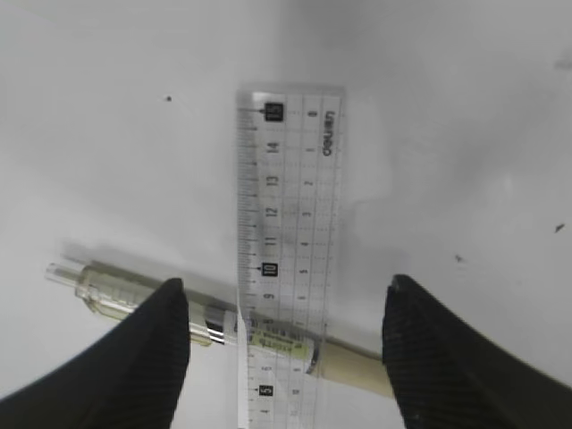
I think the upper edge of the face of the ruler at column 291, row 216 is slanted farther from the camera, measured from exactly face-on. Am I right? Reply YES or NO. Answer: NO
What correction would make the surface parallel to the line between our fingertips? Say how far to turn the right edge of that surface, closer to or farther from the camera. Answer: turn it farther from the camera by 5 deg
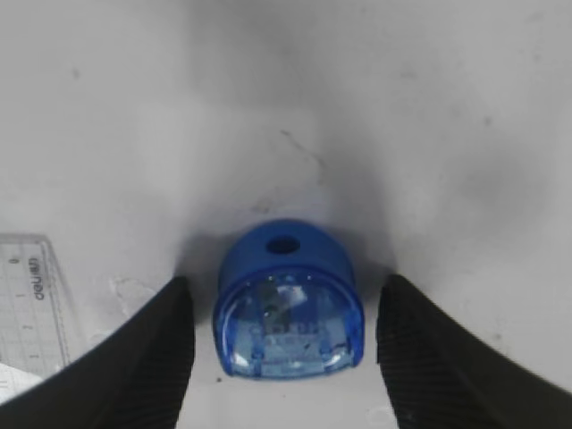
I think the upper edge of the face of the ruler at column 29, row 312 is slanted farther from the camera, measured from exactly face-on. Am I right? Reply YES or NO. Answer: NO
